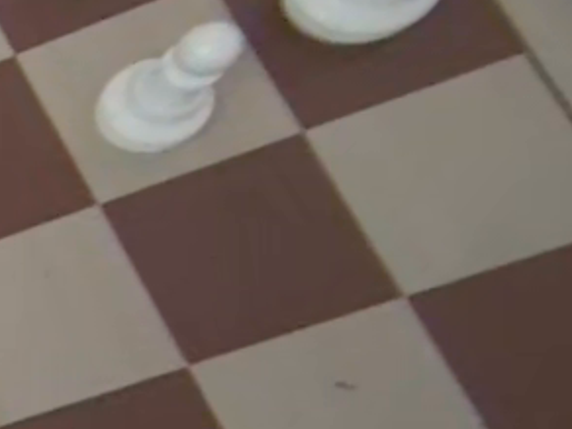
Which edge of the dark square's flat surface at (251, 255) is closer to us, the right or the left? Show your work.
Normal (right, down, forward): [0.39, -0.37, -0.84]
Result: left
